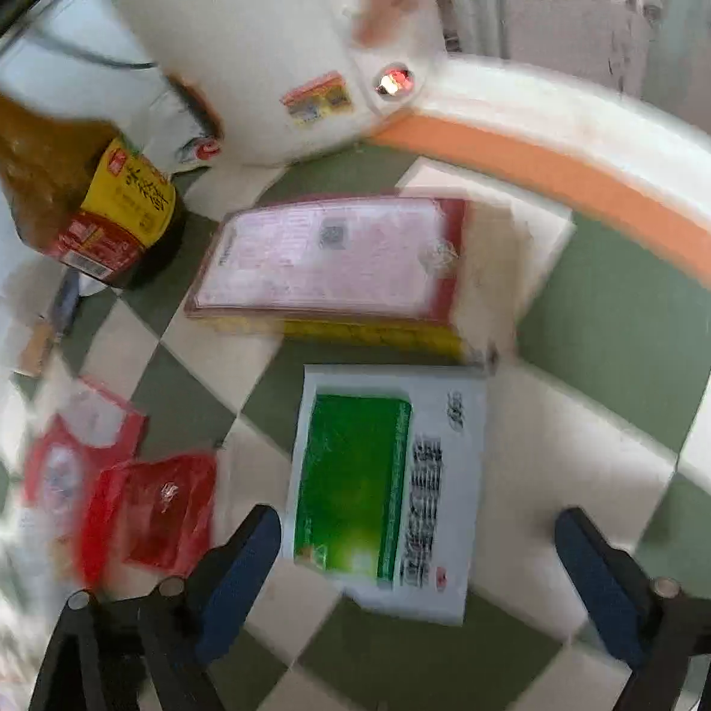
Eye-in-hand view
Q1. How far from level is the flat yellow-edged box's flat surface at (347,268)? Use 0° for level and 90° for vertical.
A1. 1 deg

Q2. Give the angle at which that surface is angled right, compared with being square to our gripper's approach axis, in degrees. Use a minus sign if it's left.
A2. -12

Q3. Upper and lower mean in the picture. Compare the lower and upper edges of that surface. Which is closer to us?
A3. the lower edge

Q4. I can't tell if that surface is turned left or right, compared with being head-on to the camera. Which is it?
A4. left

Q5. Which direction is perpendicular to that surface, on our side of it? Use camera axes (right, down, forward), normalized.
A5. [-0.34, -0.30, -0.89]

